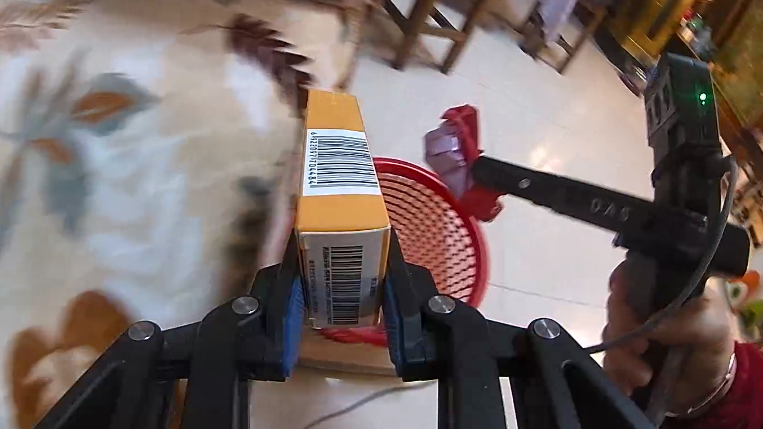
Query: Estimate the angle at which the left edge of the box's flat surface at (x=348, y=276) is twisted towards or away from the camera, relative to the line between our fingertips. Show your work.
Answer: Normal (right, down, forward): (0.11, 0.62, -0.78)
Line between the fingertips: (0.99, -0.01, 0.12)
Result: 0 degrees.
